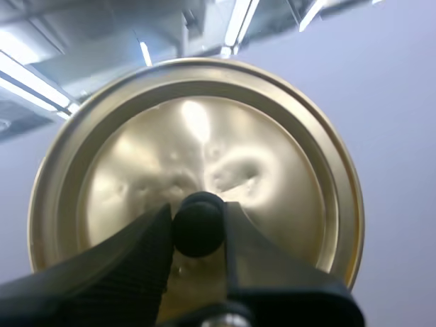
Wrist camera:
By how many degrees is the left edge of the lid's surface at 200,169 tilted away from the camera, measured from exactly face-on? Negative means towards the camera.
4

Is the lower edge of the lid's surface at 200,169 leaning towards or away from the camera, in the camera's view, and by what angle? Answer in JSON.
{"direction": "away", "degrees": 2}

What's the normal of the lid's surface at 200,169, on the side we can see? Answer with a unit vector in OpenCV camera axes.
(-0.02, 0.01, -1.00)

